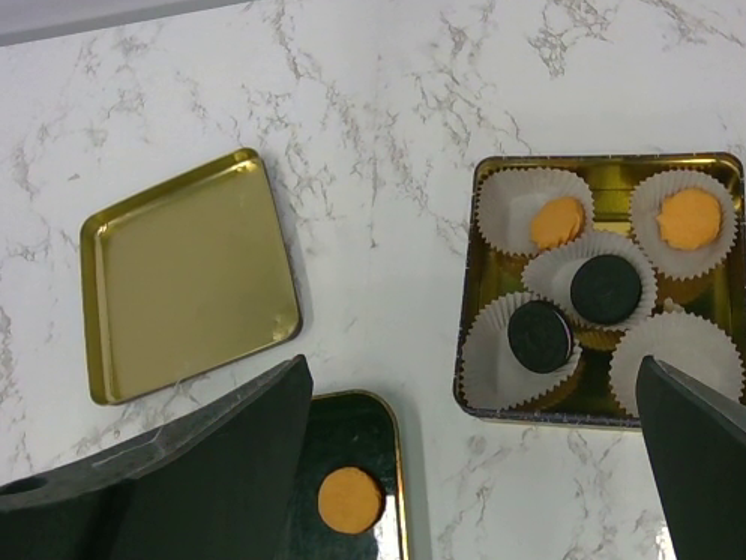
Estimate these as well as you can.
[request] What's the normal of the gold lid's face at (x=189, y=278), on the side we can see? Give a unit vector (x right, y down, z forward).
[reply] (-0.36, -0.32, -0.88)
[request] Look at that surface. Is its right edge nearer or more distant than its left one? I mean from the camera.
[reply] nearer
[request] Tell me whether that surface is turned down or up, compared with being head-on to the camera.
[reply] up
